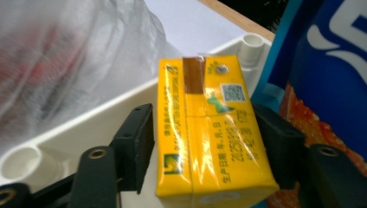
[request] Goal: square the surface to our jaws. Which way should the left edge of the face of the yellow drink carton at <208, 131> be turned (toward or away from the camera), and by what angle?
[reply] turn it 1° toward the camera
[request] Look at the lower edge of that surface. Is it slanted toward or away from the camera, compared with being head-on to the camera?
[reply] toward
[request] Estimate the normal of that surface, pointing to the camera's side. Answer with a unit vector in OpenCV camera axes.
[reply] (-0.01, -0.55, -0.83)
